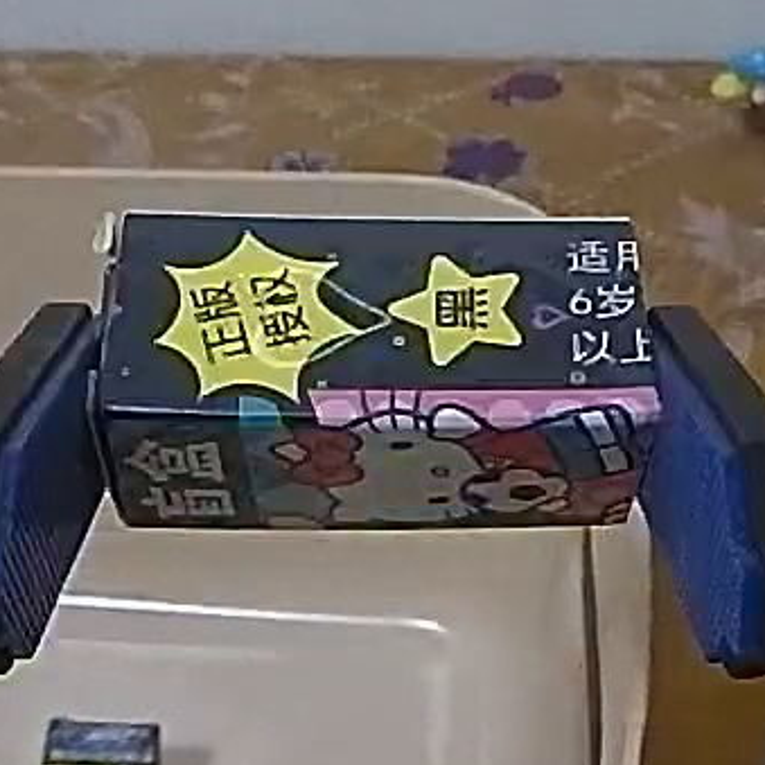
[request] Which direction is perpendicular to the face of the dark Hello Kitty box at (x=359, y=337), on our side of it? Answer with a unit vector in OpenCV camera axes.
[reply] (-0.01, -0.63, -0.77)
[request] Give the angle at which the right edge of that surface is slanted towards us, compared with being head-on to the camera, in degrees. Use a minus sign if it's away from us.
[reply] 1
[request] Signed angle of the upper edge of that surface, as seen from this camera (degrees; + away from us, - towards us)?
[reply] 41
